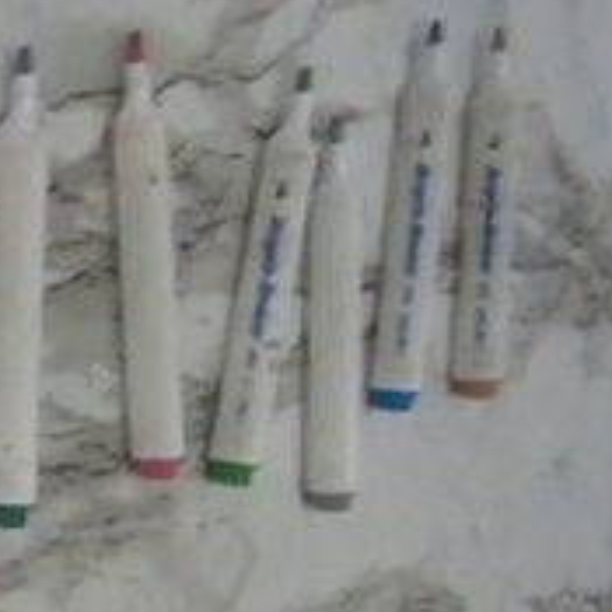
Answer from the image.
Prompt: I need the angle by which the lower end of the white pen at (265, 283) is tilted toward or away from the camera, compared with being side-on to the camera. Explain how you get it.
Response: Ends: lower (229, 485); upper (301, 71)
Axis, upper to lower (right, down, forward): x=-0.14, y=0.99, z=-0.07
Result: 5° toward the camera.

